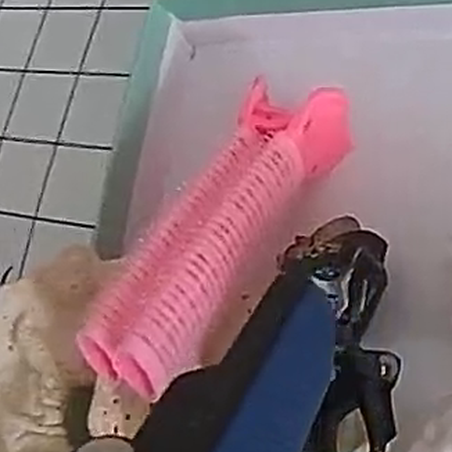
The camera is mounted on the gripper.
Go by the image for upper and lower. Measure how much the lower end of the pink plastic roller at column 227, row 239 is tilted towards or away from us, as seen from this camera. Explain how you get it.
Ends: lower column 117, row 387; upper column 342, row 92
Axis, upper to lower (right, down, forward): [-0.53, 0.66, -0.53]
Result: 33° towards us
